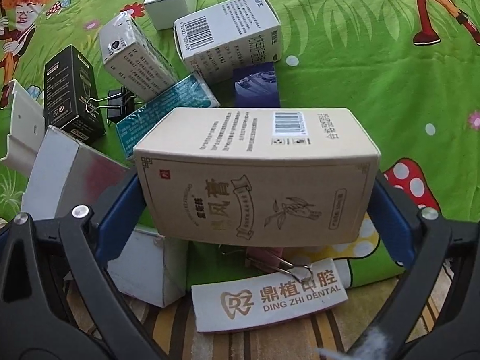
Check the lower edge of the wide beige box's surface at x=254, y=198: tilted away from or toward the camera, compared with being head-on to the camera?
Away

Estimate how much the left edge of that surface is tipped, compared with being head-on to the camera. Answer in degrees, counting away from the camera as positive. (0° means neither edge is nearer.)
5

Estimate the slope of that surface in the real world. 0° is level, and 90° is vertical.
41°

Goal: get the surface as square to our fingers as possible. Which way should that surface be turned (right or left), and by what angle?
Turn it right by 4°

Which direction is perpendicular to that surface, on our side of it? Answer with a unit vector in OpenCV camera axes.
(-0.13, 0.55, -0.83)

